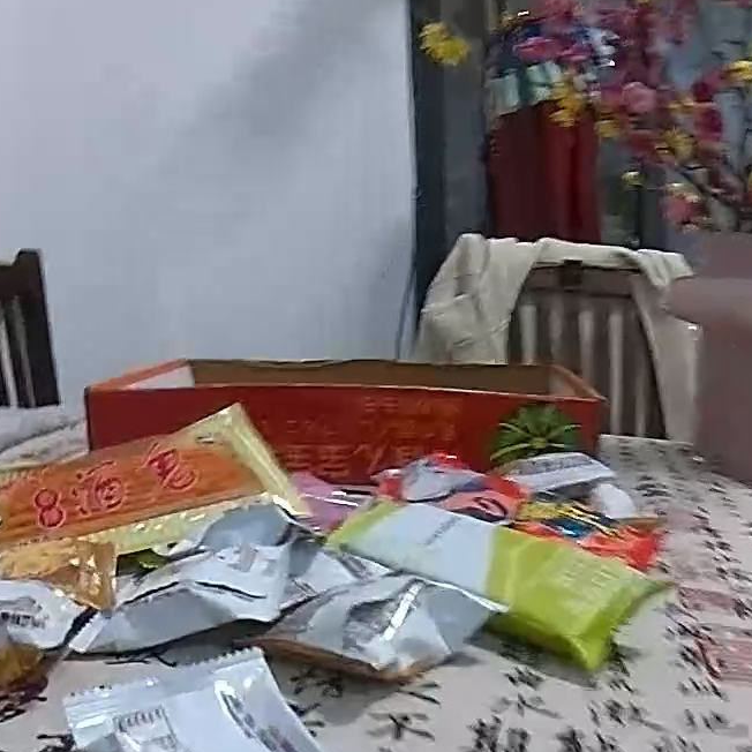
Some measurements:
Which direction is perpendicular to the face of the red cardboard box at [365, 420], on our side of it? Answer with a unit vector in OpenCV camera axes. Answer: x=-0.08, y=0.15, z=-0.99
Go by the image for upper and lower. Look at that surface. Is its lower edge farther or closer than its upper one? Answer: Farther
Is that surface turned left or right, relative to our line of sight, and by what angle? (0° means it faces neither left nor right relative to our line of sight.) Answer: 5 degrees left
